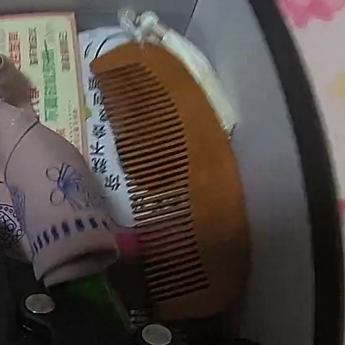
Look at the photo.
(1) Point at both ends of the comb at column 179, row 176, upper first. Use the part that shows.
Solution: column 130, row 41 and column 208, row 316
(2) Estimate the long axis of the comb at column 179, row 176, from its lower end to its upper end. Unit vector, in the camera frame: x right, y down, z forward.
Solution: [-0.30, -0.93, 0.20]
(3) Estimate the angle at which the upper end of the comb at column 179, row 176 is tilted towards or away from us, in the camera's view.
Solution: 12° away from us
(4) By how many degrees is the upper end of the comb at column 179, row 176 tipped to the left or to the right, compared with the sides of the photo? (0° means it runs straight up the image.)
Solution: 16° to the left
